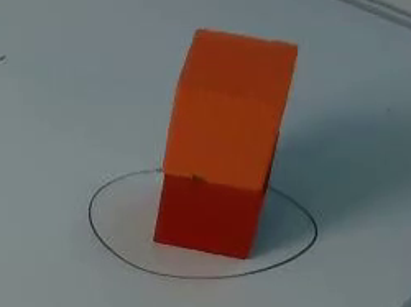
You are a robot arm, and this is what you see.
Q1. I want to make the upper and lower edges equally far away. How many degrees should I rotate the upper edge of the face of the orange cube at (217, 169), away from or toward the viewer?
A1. turn it 38° away from the viewer

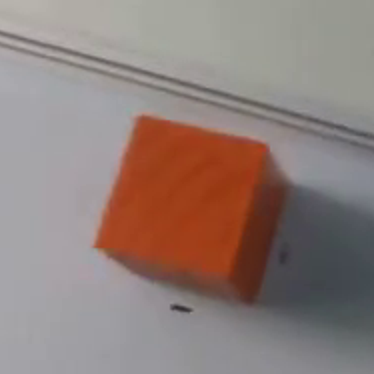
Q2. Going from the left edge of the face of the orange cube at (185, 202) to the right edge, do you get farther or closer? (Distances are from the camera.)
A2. closer

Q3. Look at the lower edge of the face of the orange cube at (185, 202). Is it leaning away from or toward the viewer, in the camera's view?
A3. toward the viewer

